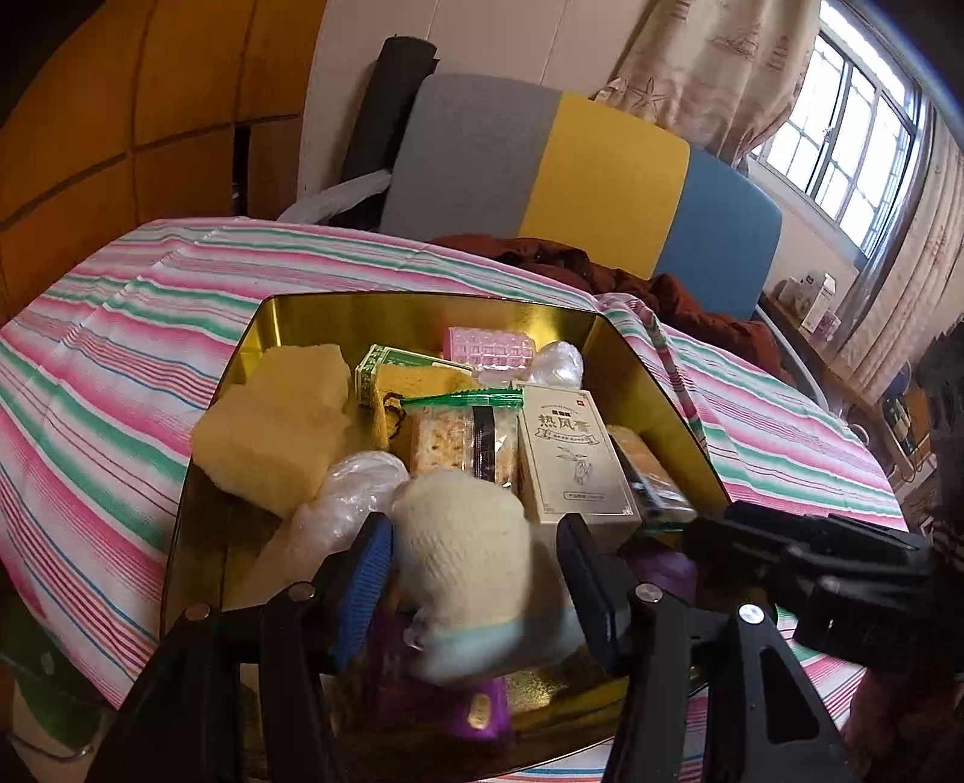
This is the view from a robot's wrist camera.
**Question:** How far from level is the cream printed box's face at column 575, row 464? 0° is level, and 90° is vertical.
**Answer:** 4°

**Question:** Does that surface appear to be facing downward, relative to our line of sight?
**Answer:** no

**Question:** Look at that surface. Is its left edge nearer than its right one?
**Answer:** yes

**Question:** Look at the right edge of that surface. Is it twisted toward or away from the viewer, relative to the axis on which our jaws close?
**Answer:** away

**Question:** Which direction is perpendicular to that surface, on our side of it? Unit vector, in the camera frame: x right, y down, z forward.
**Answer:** [0.22, -0.77, -0.60]

